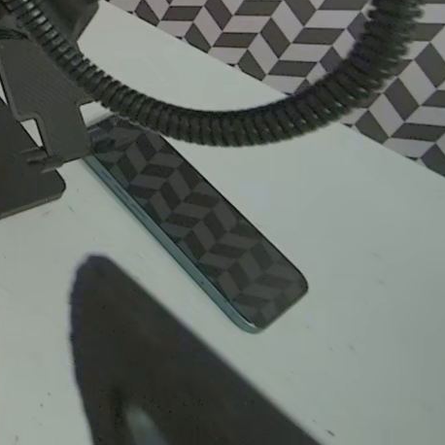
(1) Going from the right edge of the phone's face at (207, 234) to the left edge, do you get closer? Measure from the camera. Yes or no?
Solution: Yes
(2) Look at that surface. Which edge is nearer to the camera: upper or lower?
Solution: The lower edge
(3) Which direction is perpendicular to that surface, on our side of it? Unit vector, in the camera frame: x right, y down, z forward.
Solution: x=0.48, y=-0.56, z=-0.67
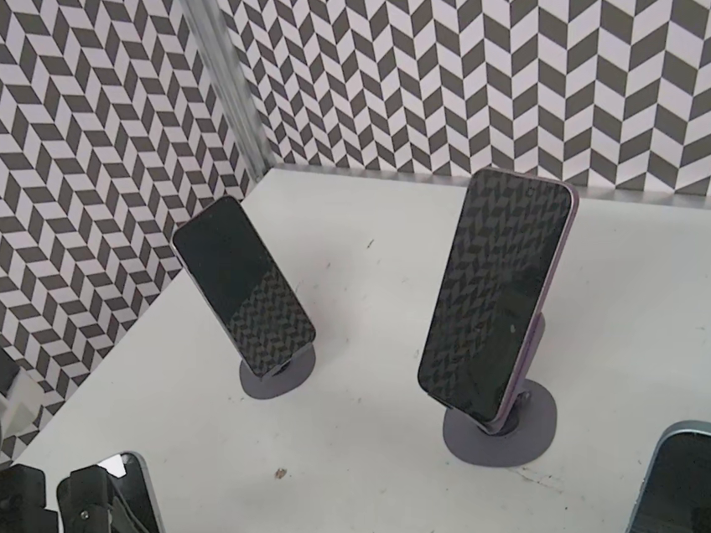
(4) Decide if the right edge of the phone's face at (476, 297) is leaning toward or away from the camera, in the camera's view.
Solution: Toward the camera
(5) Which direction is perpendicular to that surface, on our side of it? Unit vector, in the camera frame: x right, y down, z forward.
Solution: x=-0.67, y=0.09, z=-0.73
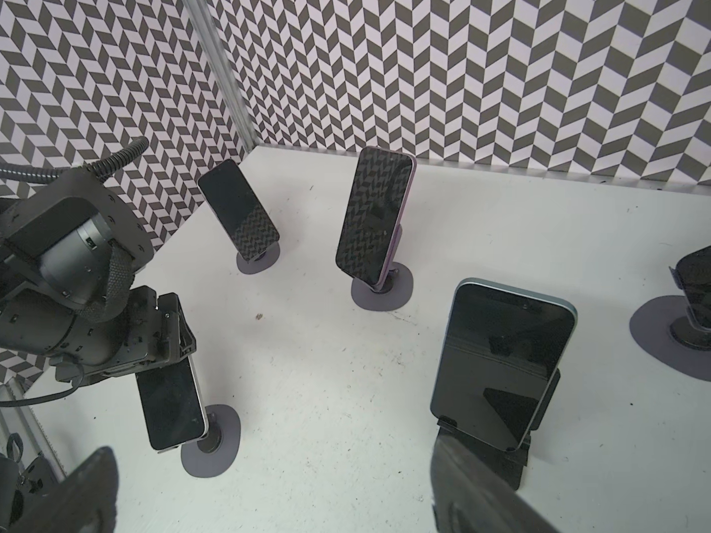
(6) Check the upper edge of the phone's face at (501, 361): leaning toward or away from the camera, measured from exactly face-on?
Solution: Toward the camera
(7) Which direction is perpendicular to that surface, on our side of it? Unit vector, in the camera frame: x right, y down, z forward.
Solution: x=-0.41, y=0.48, z=-0.78
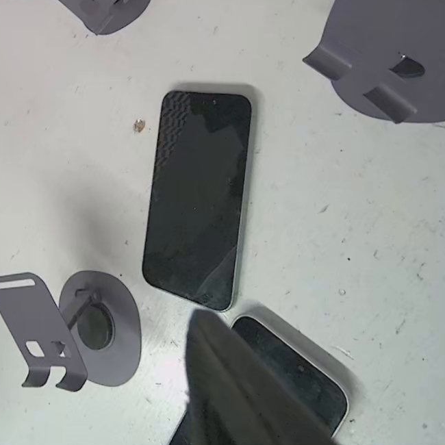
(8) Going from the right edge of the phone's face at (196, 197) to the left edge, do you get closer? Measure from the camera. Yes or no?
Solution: No
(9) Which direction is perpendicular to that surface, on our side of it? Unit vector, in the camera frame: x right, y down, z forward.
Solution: x=-0.35, y=0.02, z=-0.94
